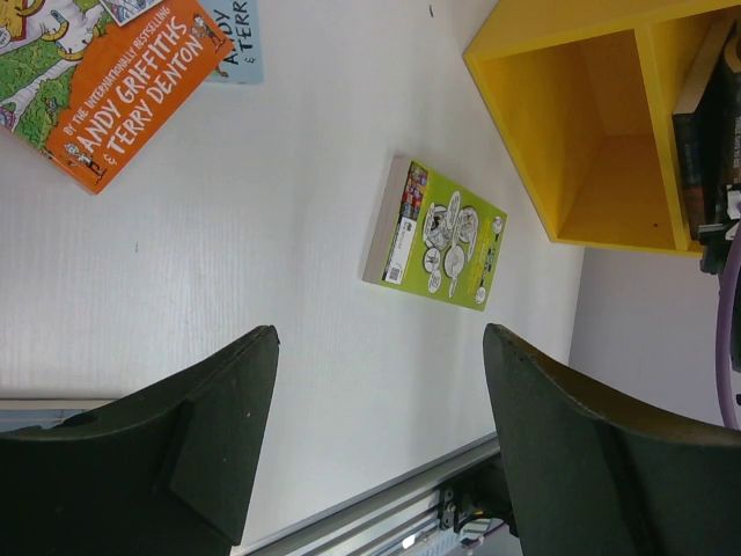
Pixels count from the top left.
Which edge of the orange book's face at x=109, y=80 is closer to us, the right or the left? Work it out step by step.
Normal (right, down, forward): x=0.66, y=0.16, z=-0.74
Result: The left edge.
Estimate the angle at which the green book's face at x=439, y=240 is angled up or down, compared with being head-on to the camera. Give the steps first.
Normal (right, down, forward): x=0.66, y=0.17, z=-0.73
Result: Down by 10°.
